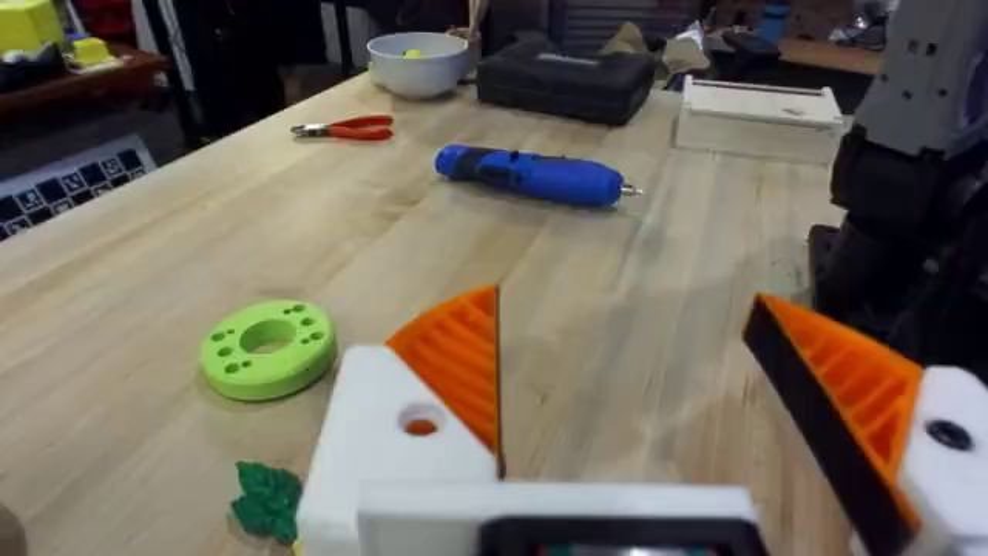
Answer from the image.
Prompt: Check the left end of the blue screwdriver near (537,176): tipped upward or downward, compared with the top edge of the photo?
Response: Up

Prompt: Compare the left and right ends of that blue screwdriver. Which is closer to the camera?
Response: Right

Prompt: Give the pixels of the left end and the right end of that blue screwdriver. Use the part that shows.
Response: (435,159) and (641,193)

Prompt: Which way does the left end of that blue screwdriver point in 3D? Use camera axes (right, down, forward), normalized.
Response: x=-0.92, y=-0.21, z=0.32

